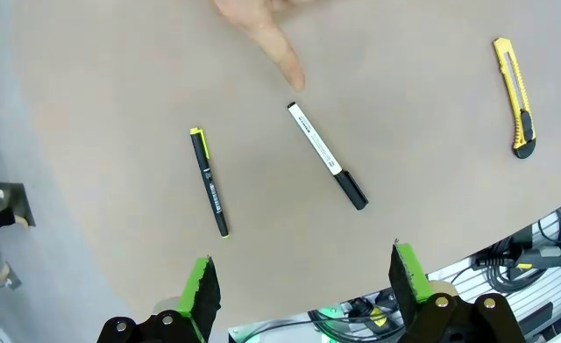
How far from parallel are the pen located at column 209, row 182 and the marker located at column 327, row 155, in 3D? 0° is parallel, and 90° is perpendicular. 26°.
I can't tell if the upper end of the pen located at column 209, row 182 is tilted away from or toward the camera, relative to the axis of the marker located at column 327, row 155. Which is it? Toward.
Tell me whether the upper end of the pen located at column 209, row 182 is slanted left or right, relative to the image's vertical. Left.
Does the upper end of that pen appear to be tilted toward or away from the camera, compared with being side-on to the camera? Toward.
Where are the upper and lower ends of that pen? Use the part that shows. column 195, row 127 and column 225, row 237
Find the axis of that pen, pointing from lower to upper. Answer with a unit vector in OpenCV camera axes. [-0.20, -0.94, -0.29]
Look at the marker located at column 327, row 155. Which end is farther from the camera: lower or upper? Lower.
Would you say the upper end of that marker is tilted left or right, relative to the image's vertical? Left.
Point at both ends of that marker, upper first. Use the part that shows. column 289, row 104 and column 363, row 207
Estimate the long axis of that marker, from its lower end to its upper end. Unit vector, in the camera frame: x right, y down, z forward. [-0.60, -0.79, -0.14]
